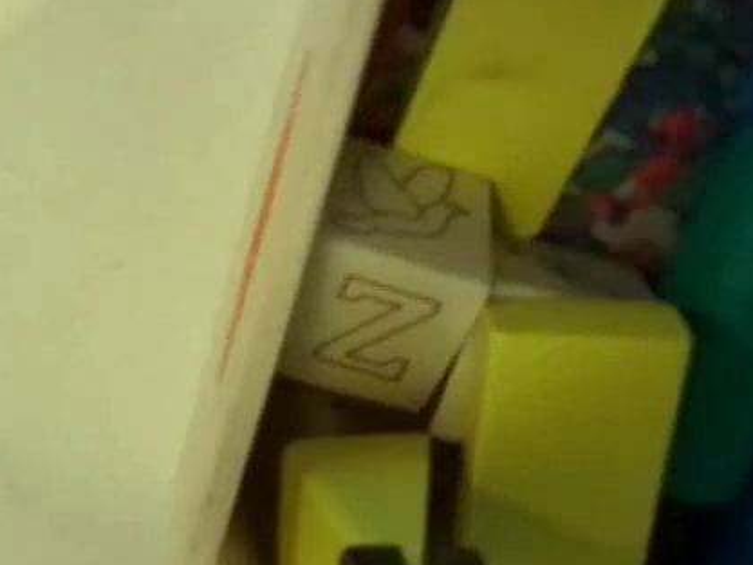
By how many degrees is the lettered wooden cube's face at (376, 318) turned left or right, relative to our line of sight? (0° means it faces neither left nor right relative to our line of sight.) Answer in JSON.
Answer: {"direction": "right", "degrees": 1}
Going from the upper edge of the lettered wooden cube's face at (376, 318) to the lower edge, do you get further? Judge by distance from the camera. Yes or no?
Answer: Yes.
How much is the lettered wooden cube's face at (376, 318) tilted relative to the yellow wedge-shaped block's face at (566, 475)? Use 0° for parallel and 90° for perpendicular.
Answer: 22 degrees.
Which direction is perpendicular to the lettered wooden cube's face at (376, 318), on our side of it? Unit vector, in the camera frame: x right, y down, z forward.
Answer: (0.01, 0.42, -0.91)
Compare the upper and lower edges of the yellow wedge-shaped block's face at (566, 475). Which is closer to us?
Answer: The upper edge.
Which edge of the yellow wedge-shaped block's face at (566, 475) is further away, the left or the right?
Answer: The right edge.
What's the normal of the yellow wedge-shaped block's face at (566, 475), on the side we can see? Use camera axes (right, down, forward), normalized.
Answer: (0.24, 0.13, -0.96)
